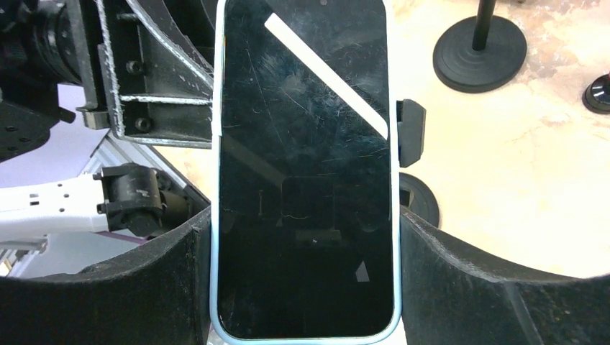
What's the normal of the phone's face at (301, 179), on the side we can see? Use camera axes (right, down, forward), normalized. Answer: [-0.02, -0.08, -1.00]
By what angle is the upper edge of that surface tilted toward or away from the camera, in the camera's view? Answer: 4° away.
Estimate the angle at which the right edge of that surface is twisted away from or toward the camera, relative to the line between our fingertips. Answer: 0°.
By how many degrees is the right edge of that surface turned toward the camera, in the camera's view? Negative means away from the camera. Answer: 2
